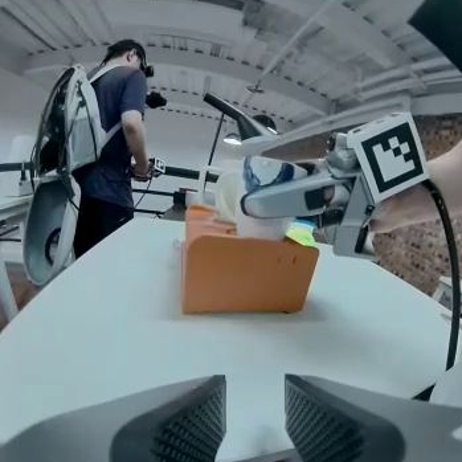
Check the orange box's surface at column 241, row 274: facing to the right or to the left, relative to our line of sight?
To the right.
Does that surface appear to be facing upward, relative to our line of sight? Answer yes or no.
No.
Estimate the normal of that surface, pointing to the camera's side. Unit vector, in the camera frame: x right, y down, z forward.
[0.16, 0.27, -0.95]
